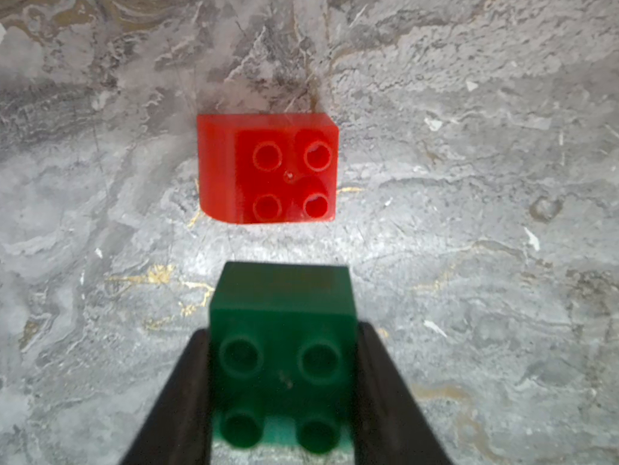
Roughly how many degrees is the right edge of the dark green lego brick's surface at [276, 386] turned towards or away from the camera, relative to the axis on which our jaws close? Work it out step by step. Normal (right, down, forward): (0.01, 0.32, -0.95)
Line between the fingertips: (1.00, -0.01, 0.06)
Result: 3° towards
